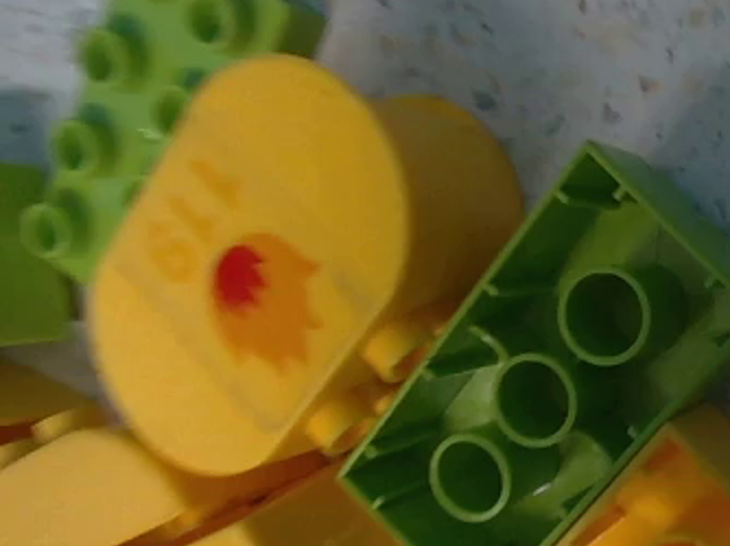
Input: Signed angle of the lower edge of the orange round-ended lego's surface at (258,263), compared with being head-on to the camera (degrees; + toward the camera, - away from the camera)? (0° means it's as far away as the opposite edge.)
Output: -4
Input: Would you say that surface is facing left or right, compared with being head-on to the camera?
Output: left
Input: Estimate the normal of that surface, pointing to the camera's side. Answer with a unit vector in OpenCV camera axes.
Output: [-0.59, 0.04, -0.81]
